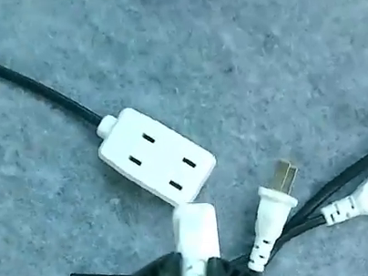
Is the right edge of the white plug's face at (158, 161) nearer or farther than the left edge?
nearer
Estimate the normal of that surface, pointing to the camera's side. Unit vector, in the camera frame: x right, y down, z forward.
x=-0.10, y=-0.11, z=-0.99
